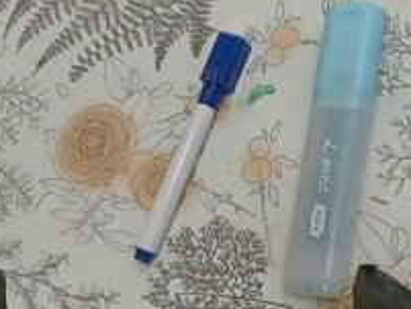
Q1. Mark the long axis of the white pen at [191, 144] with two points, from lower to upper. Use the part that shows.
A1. [141, 263] and [242, 24]

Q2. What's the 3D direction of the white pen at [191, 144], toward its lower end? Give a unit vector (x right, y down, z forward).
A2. (-0.38, 0.92, -0.12)

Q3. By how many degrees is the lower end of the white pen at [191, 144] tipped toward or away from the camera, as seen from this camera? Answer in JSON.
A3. {"direction": "toward", "degrees": 7}

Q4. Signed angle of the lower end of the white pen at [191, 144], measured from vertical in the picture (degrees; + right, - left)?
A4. -23

